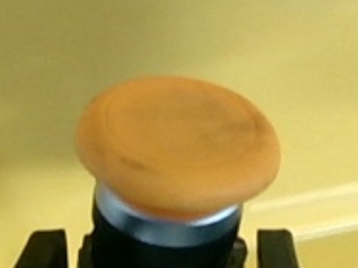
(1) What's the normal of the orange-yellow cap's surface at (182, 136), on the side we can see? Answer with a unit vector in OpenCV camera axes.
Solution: [0.09, -0.72, -0.68]
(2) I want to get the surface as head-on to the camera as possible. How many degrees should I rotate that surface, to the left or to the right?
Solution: Turn it 7° left.
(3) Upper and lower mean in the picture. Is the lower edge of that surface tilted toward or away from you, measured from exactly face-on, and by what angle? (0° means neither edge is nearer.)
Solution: 46° toward.
